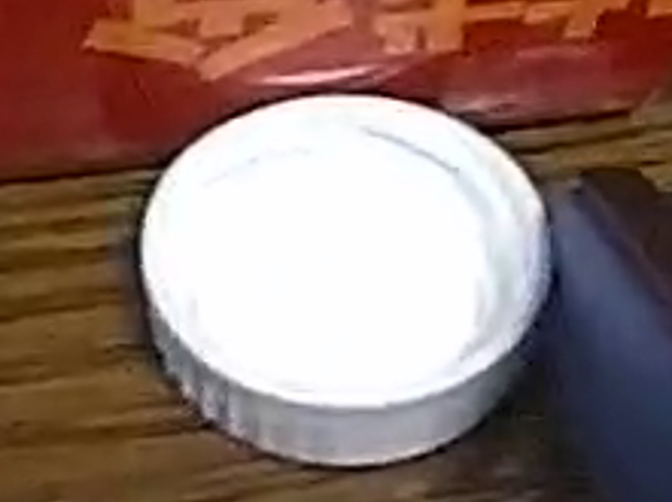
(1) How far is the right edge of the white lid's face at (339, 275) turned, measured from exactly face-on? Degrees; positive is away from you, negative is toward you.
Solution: -1
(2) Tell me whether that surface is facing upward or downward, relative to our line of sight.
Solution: Upward
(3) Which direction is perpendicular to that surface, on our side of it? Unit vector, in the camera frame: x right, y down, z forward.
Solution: (-0.02, -0.59, -0.81)
